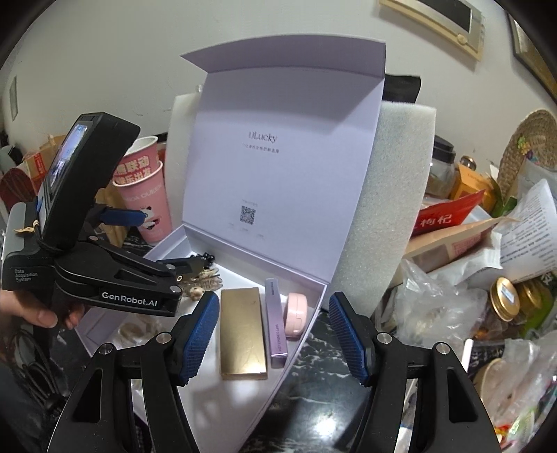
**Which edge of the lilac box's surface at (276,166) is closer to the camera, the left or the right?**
the right edge

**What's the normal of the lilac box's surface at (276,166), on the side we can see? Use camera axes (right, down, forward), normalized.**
[-0.41, 0.20, -0.89]

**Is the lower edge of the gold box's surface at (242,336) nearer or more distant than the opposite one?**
nearer

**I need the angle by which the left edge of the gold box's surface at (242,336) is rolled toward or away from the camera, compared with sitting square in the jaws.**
away from the camera by 1°

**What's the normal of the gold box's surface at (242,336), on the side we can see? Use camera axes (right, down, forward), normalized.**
[0.00, -0.77, -0.64]

